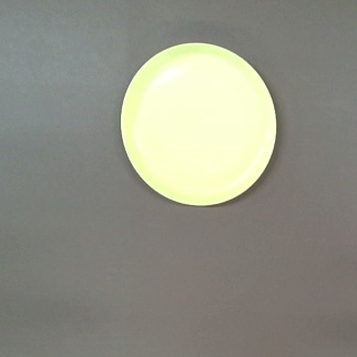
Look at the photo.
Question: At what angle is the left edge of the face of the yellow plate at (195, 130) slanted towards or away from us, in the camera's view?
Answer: away by 7 degrees

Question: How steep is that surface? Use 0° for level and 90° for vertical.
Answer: 0 degrees

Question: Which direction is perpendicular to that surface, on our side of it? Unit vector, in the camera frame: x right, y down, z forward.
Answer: x=-0.16, y=0.08, z=-0.98

